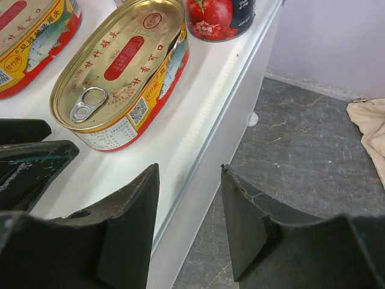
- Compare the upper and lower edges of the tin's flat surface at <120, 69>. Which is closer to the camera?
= lower
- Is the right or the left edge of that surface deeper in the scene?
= left
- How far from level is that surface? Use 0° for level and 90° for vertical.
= 1 deg
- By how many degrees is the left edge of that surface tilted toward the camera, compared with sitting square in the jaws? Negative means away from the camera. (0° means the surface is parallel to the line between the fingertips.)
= -6
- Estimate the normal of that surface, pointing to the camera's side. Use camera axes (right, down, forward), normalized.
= x=-0.10, y=-0.41, z=-0.91
